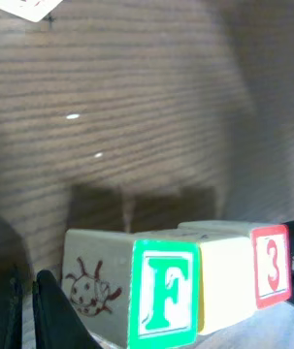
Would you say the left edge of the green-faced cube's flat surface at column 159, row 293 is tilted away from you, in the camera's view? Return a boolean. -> False
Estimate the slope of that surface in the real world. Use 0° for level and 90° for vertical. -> 3 deg
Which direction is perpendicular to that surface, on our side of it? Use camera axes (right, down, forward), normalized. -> x=0.75, y=-0.07, z=-0.66
